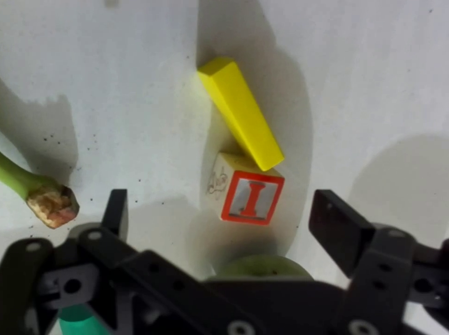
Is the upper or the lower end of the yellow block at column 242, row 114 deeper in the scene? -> the lower end
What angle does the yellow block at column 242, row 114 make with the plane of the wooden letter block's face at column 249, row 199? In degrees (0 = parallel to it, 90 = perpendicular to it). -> 0°
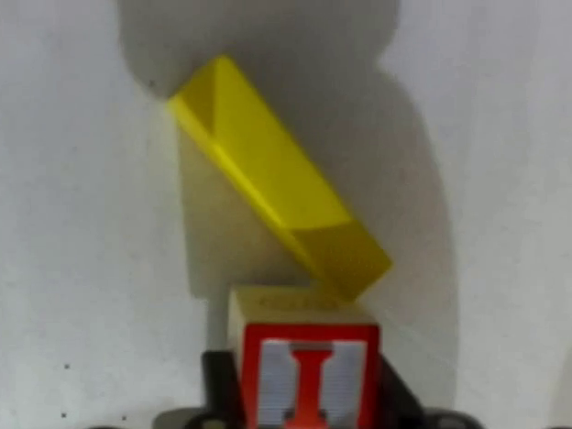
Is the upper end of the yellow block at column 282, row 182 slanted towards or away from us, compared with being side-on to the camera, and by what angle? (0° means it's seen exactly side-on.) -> towards us by 17°
